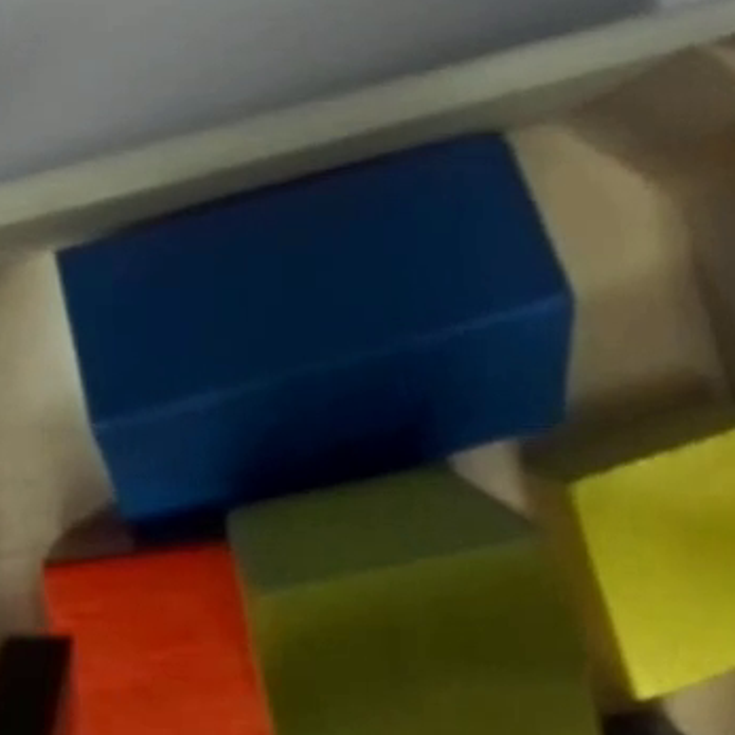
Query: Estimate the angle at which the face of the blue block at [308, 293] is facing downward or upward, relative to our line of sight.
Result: Up by 33°.
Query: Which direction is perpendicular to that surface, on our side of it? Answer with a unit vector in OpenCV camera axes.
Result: [-0.03, -0.50, -0.87]
